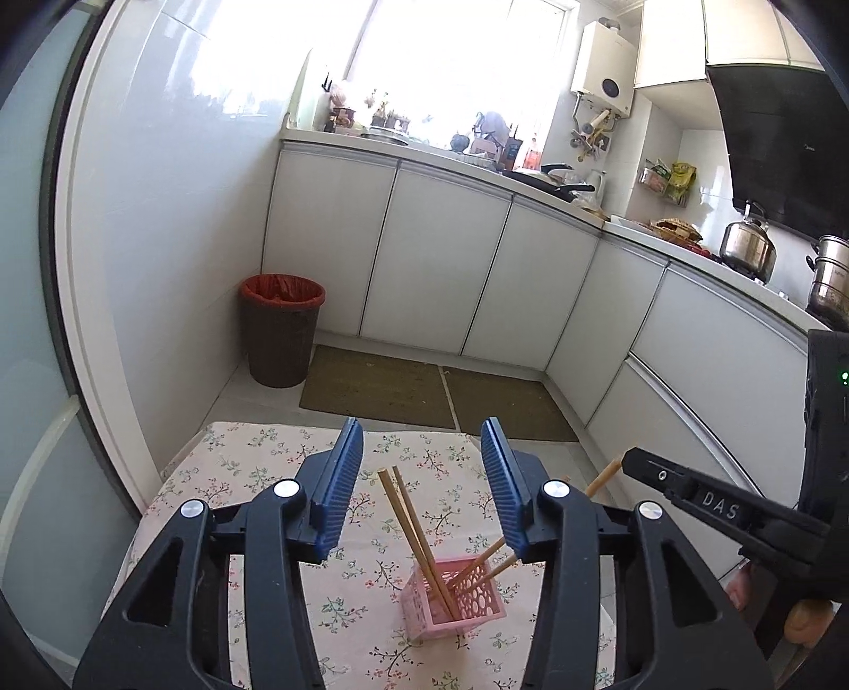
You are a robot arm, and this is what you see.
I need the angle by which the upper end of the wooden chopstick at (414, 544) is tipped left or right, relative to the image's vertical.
left by 25 degrees
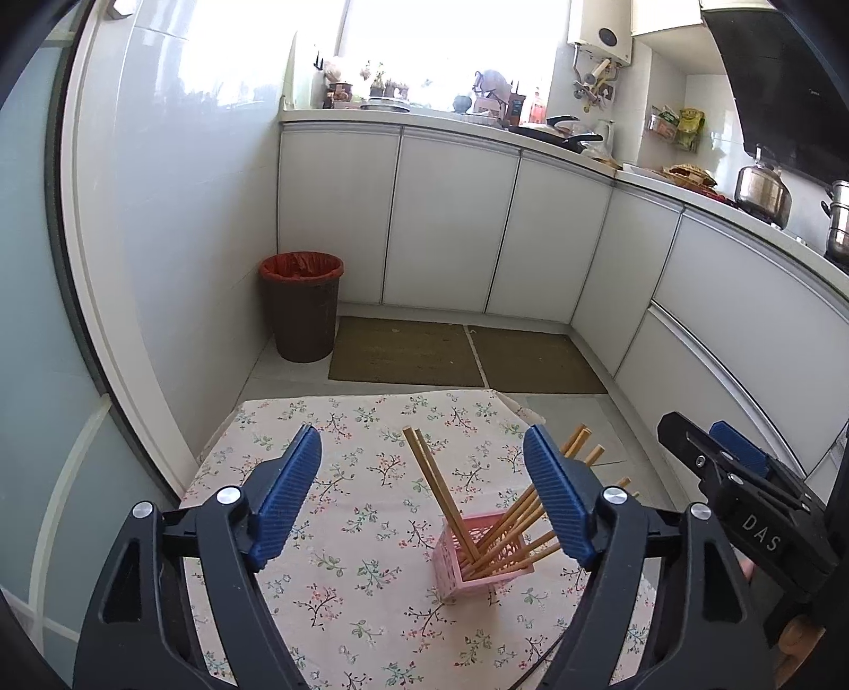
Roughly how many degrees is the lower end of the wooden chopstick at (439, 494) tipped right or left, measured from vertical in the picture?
right by 27 degrees
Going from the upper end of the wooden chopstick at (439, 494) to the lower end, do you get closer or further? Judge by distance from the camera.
further
